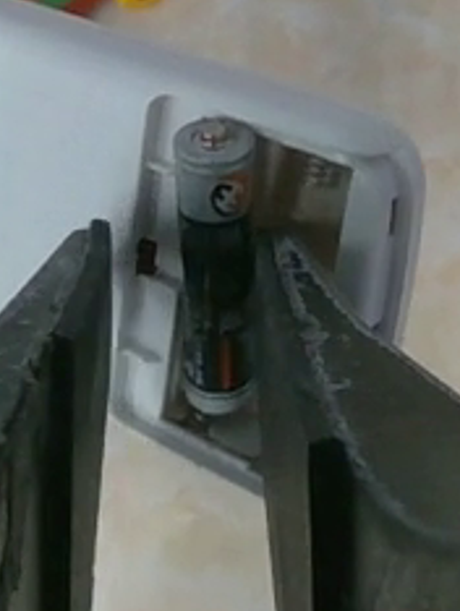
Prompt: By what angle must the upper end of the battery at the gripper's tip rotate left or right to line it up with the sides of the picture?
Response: Turn it left by 2°.

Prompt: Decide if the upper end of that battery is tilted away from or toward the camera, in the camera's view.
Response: Toward the camera.

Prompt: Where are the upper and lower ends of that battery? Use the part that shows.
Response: (220, 119) and (212, 414)

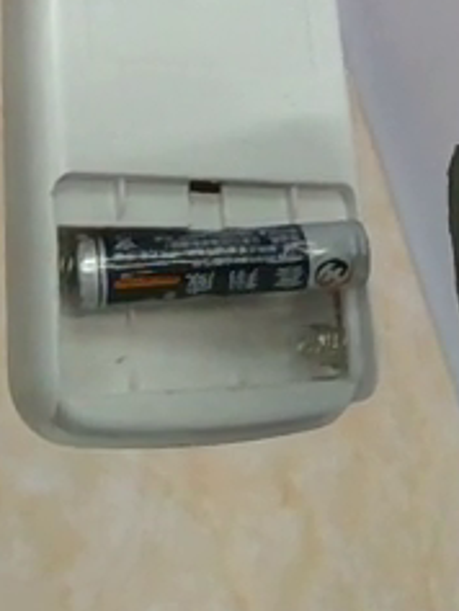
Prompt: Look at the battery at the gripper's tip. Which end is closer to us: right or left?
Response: The left end.

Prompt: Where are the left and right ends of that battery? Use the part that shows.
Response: (63, 270) and (369, 257)

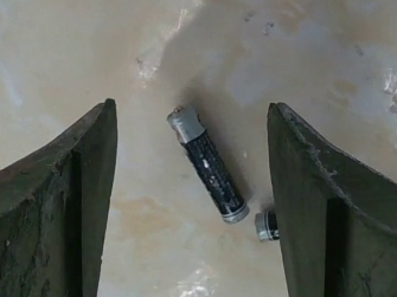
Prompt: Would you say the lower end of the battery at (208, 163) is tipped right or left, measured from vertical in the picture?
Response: Right.

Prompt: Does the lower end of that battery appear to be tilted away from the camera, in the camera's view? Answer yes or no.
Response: Yes.

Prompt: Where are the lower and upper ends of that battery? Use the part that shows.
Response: (240, 220) and (177, 107)

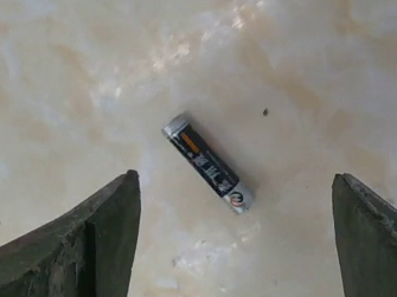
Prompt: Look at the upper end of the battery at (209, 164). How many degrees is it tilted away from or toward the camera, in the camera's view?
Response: Toward the camera by 7°.

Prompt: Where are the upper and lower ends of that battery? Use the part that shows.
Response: (170, 121) and (249, 208)

